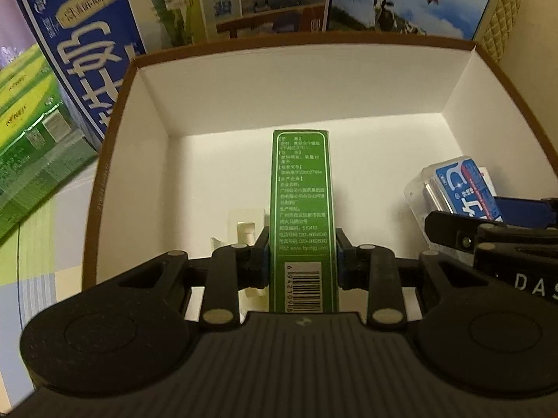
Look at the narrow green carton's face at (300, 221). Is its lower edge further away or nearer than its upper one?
nearer
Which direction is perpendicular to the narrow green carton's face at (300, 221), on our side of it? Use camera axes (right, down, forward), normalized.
(-0.05, -0.31, -0.95)
